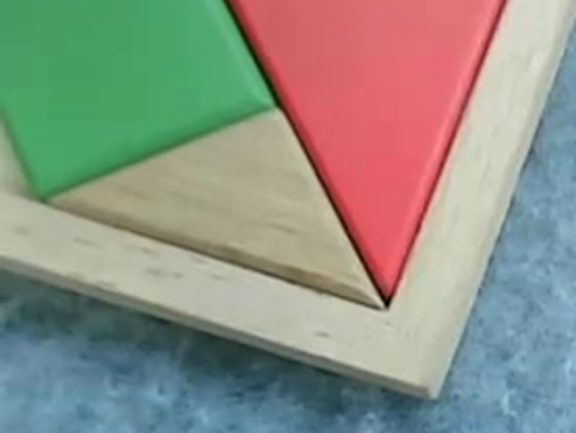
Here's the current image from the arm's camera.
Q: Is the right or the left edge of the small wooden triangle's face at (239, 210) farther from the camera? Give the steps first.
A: Normal (right, down, forward): [-0.24, -0.37, -0.90]
Result: left
